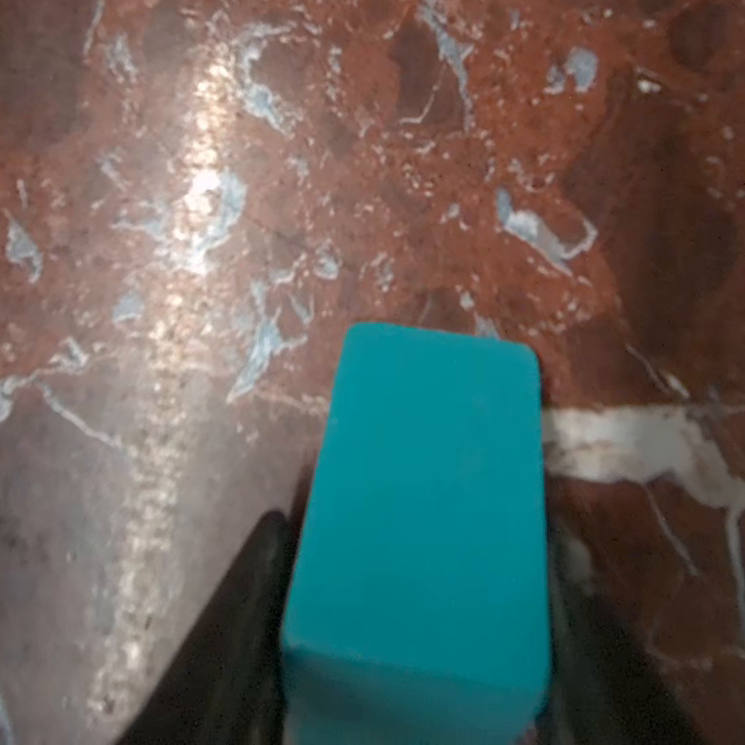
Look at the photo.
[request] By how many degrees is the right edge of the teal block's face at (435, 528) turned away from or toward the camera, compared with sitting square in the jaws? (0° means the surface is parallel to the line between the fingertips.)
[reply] Away by 2°.
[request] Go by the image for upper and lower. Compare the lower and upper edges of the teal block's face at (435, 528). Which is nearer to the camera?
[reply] Lower.
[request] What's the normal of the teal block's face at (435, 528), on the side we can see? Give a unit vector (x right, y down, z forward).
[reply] (0.01, -0.53, -0.85)
